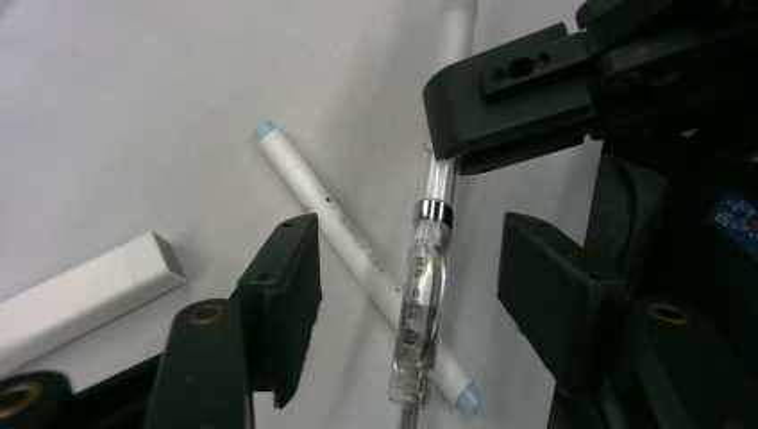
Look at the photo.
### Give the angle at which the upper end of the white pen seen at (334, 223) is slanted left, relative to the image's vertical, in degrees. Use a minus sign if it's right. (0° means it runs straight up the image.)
37

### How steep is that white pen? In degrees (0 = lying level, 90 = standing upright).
1 deg

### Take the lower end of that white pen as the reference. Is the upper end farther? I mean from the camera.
yes

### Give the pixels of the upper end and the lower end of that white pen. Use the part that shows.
(258, 124) and (407, 320)

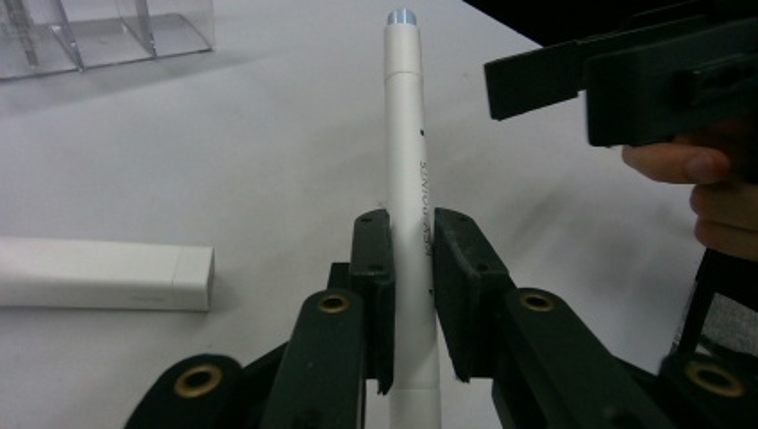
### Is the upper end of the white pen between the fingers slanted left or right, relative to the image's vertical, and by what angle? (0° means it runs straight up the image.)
3 deg left

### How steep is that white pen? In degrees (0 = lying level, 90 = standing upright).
24 deg

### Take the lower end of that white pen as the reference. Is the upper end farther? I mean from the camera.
yes

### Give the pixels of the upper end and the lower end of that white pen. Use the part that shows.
(398, 9) and (421, 428)

